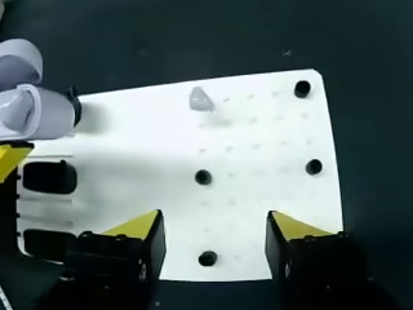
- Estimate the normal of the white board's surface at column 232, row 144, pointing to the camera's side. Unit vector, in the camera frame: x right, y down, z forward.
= x=-0.18, y=-0.16, z=-0.97
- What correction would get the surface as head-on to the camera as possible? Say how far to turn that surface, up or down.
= turn it down by 12°
